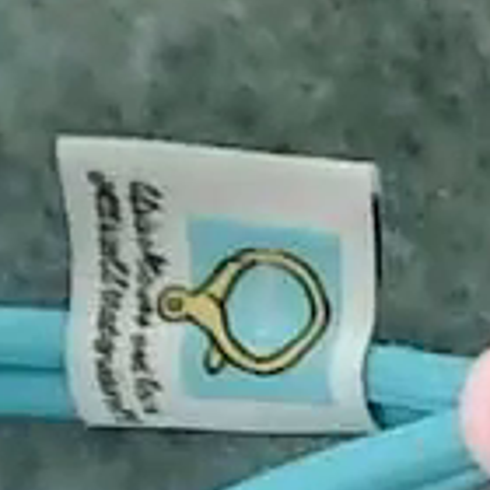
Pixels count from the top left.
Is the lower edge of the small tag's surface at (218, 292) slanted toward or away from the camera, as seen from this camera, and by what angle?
10° toward the camera
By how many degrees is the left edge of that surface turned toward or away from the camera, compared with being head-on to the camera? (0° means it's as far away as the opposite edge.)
7° away from the camera
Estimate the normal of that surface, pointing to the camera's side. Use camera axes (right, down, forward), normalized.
(-0.11, -0.19, -0.97)
